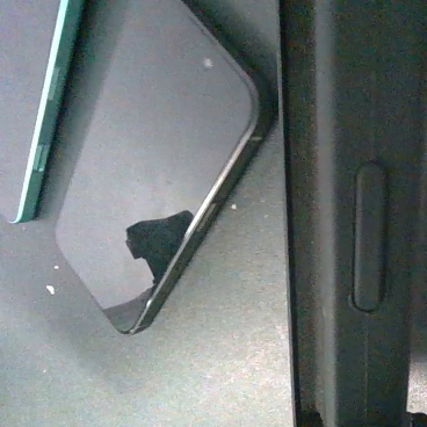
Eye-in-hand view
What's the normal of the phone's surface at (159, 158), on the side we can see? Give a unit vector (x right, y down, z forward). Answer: (-0.72, 0.14, -0.68)
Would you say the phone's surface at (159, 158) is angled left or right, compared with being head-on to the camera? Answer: left
